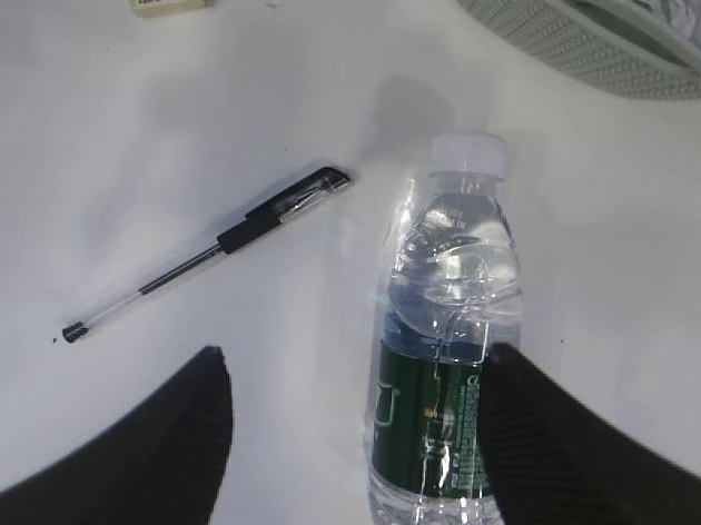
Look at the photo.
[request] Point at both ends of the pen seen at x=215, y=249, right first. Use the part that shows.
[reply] x=345, y=171 and x=65, y=339
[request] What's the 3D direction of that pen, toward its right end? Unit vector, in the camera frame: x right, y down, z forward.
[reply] [0.86, -0.52, -0.04]
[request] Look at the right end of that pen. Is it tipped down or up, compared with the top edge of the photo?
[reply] up
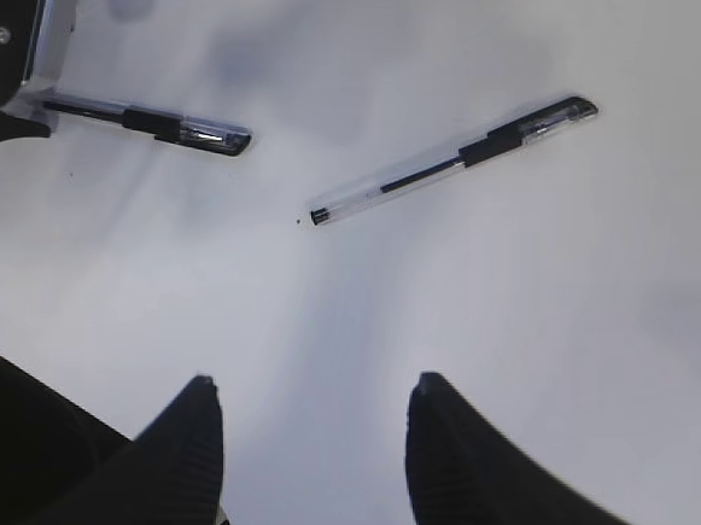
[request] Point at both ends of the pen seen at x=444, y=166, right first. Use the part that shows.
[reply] x=595, y=102 and x=312, y=222
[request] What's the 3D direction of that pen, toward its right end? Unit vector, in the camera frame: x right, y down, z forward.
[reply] [0.92, -0.37, -0.13]
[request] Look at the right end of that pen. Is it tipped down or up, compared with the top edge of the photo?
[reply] up
